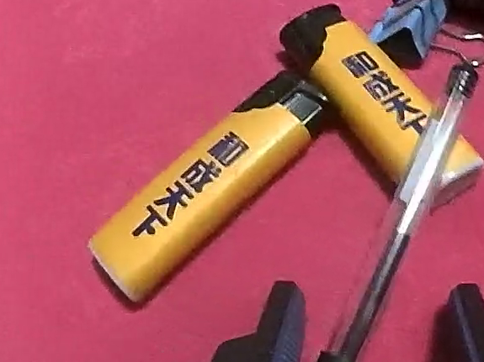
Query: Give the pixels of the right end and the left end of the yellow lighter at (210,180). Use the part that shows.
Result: (316,86) and (109,279)
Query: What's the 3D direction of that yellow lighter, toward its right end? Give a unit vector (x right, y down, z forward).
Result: (0.71, -0.67, 0.22)
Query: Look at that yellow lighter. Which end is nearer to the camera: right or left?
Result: left
